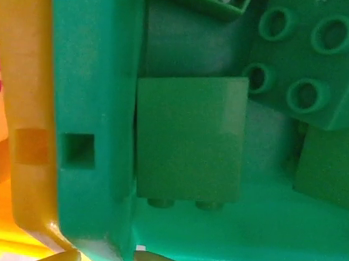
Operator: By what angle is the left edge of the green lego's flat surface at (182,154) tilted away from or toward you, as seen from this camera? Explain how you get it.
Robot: Normal (right, down, forward): x=0.08, y=0.24, z=-0.97
Result: 6° toward me
